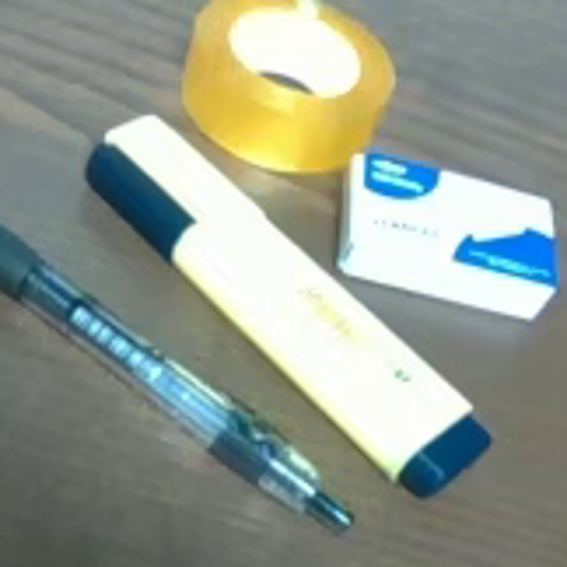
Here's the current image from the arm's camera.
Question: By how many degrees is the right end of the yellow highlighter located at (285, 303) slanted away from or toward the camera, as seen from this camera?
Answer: toward by 17°

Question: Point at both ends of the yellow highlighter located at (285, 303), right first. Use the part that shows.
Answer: (461, 472) and (106, 134)

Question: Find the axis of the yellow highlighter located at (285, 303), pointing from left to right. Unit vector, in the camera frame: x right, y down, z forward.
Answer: (0.70, 0.65, -0.30)

